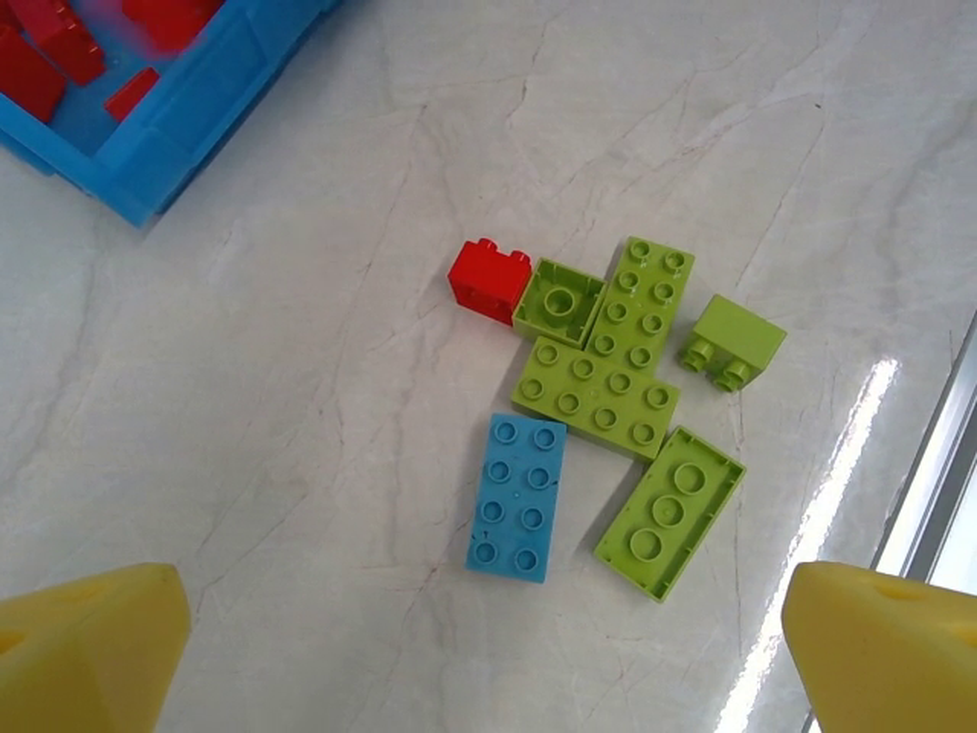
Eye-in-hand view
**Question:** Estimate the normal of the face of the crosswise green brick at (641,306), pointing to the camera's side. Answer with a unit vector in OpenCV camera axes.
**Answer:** x=-0.08, y=-0.30, z=-0.95

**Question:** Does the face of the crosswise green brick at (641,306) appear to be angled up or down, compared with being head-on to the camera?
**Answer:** Up

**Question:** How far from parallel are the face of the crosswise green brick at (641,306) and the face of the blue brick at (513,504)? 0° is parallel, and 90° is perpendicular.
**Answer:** 1 degree

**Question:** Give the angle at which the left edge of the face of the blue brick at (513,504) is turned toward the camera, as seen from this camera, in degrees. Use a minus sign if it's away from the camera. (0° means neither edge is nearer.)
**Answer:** -2

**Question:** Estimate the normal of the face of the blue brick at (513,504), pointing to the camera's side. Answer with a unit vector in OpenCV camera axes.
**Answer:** x=-0.08, y=-0.27, z=-0.96

